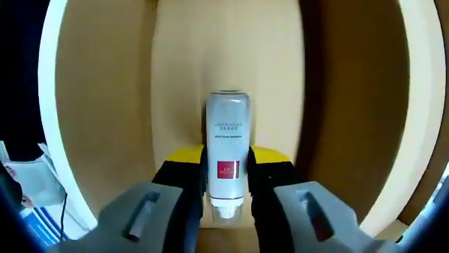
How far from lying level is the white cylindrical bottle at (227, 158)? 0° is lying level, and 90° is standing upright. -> 2°.
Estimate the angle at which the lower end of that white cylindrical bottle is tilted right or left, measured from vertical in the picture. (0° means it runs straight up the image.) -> 0°.
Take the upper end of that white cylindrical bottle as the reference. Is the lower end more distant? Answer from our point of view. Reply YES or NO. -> YES
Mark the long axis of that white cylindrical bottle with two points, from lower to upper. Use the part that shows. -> (226, 224) and (227, 91)
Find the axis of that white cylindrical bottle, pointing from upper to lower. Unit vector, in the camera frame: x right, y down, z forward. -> x=0.00, y=0.96, z=0.28
